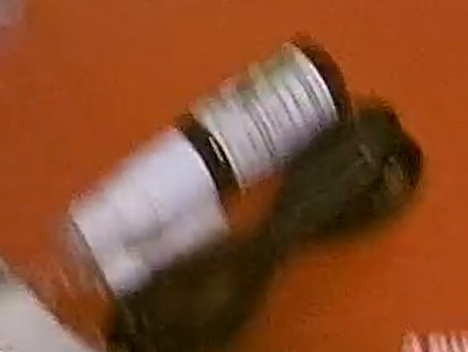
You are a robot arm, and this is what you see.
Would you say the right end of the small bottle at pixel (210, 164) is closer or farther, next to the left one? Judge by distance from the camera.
farther
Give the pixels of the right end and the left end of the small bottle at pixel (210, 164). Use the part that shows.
(331, 58) and (86, 265)
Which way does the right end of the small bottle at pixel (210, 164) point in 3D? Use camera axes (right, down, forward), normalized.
[0.74, -0.61, 0.28]
